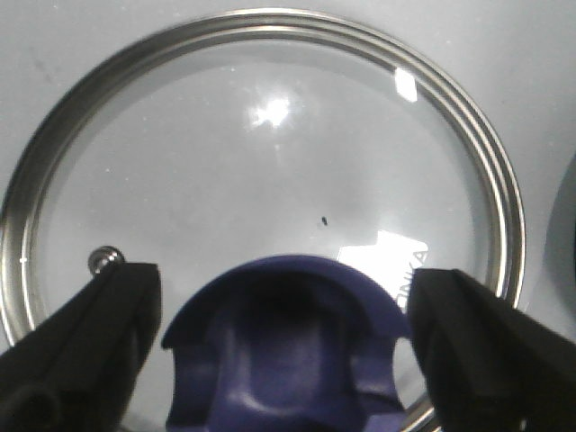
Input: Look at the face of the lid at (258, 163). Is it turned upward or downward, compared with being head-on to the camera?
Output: Down.
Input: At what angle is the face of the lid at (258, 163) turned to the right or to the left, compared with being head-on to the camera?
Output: Right by 2 degrees.
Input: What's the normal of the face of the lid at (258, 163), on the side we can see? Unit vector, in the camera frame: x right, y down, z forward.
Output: [0.11, 0.28, -0.95]
